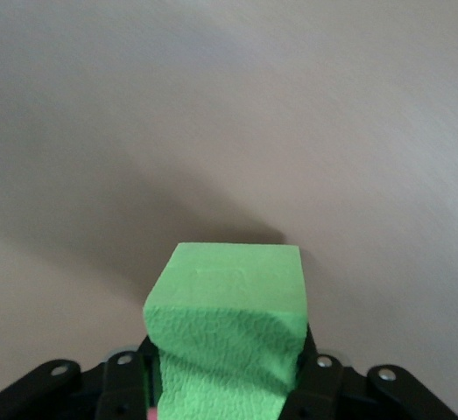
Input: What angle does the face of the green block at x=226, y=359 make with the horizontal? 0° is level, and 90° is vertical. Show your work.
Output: Normal (right, down, forward): (-0.13, 0.29, -0.95)
Up: (-0.17, 0.28, -0.94)
Result: 2 degrees
